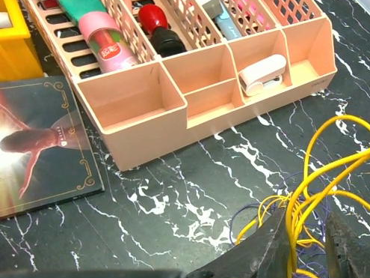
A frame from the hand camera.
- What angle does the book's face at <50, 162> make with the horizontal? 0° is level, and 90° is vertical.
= 3°
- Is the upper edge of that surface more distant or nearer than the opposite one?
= more distant
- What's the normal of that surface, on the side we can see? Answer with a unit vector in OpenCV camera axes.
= x=0.00, y=-0.44, z=-0.90
